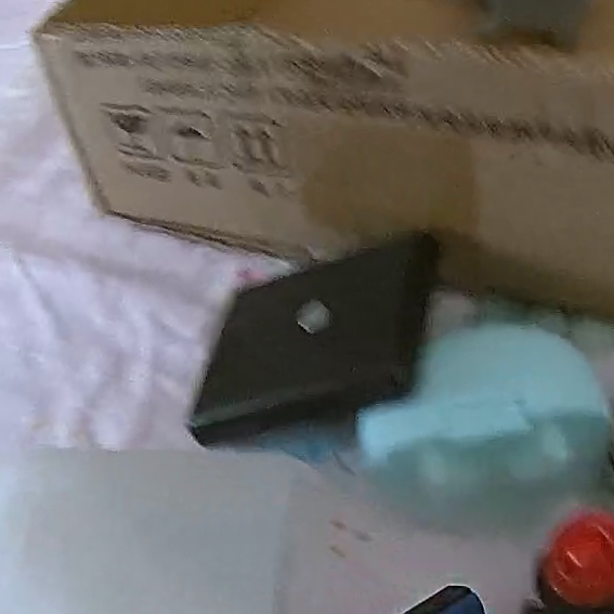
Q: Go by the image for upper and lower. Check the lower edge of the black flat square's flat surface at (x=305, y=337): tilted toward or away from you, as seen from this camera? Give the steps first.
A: Normal (right, down, forward): x=-0.52, y=-0.64, z=-0.56
Result: Toward me.
